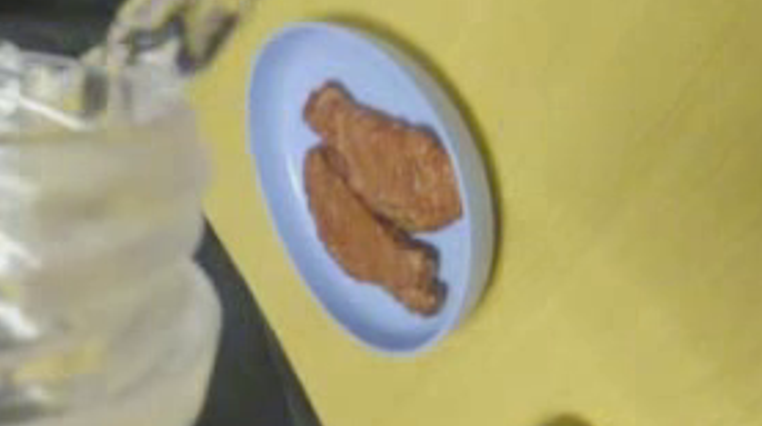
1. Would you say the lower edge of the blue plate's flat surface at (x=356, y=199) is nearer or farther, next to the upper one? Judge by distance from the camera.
Farther.
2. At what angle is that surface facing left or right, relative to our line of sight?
Left by 54°.
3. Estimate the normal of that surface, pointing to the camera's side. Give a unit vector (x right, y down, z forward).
[-0.79, 0.18, -0.59]
